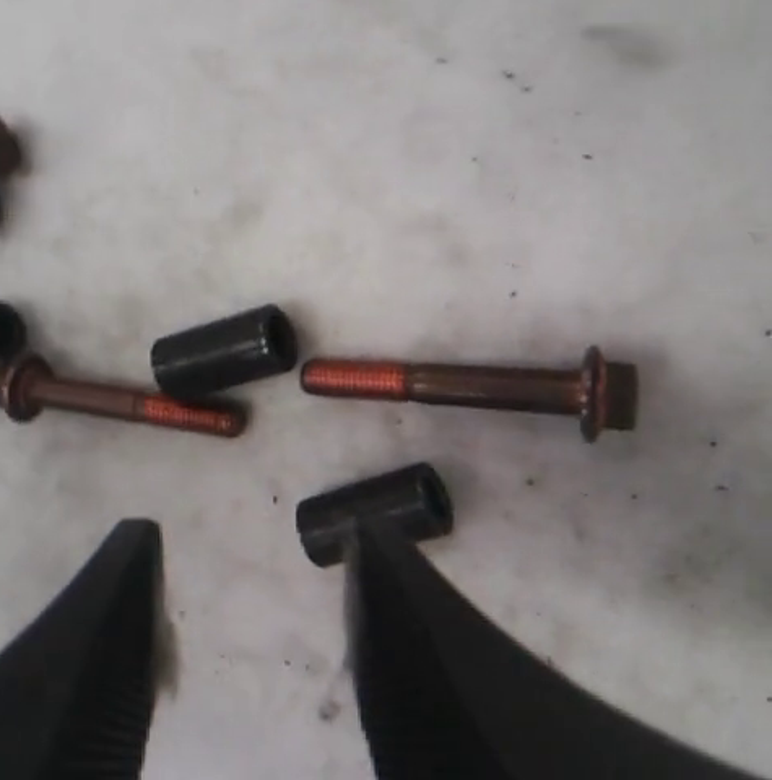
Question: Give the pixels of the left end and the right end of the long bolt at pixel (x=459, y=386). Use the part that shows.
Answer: (x=301, y=377) and (x=638, y=396)

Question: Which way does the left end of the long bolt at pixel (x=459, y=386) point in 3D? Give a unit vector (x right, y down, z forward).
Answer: (-0.94, -0.06, 0.33)

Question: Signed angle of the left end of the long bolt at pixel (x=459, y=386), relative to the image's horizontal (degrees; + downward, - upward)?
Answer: -3

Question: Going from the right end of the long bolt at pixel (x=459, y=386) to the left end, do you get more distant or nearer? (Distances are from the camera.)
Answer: more distant

